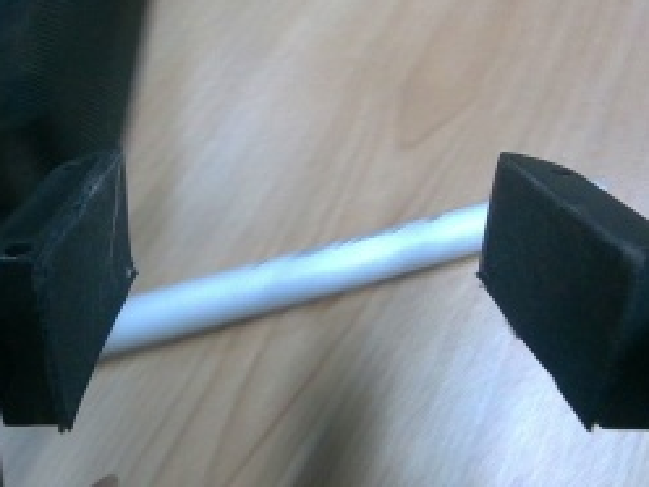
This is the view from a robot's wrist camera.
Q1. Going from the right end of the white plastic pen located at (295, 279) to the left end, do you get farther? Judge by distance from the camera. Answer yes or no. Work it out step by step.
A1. Ends: left (97, 333); right (495, 222)
Axis, right to left (right, down, forward): (-0.94, 0.26, -0.23)
Result: No.

